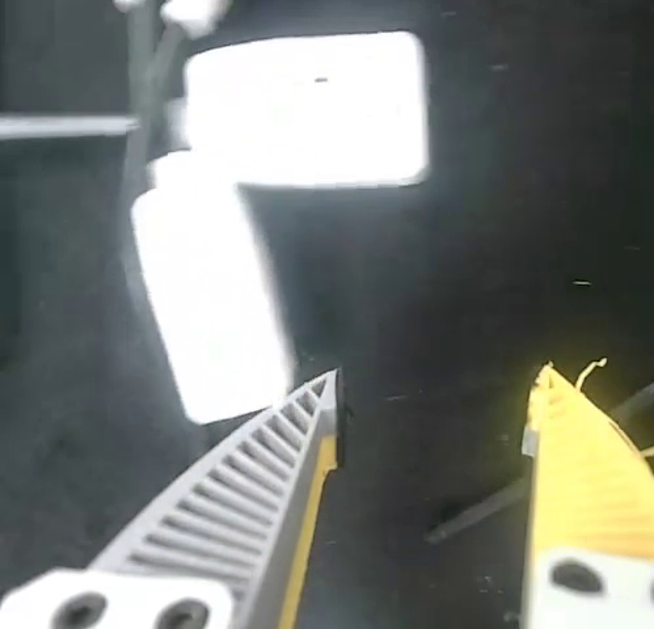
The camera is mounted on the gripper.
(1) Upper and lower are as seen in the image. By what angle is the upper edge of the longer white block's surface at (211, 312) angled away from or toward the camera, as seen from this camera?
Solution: Toward the camera by 4°.
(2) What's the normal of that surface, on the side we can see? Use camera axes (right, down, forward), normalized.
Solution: [-0.02, 0.08, -1.00]
